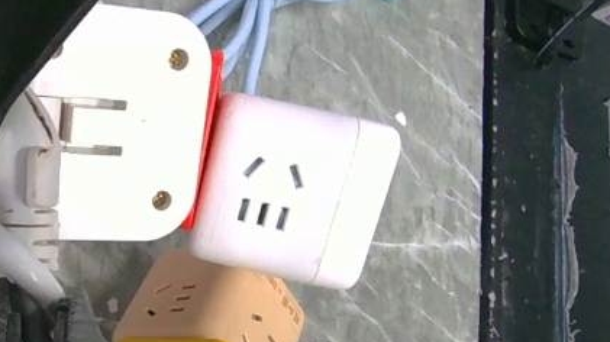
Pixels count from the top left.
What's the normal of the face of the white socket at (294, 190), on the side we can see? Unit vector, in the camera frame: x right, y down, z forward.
[0.32, 0.04, -0.95]
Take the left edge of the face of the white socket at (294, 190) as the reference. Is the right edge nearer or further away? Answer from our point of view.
further away
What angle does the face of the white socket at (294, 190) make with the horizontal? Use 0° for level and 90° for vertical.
26 degrees
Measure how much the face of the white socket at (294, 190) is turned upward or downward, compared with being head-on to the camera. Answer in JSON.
{"direction": "down", "degrees": 4}
